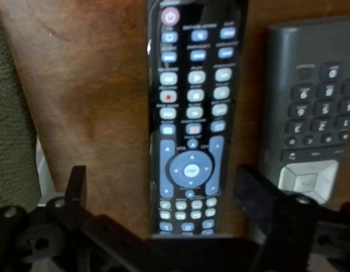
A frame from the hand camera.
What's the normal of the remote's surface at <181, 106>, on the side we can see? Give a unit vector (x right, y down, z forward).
[0.20, 0.41, -0.89]
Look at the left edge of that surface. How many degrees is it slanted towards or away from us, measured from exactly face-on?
Towards us by 14°
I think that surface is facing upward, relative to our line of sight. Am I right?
No
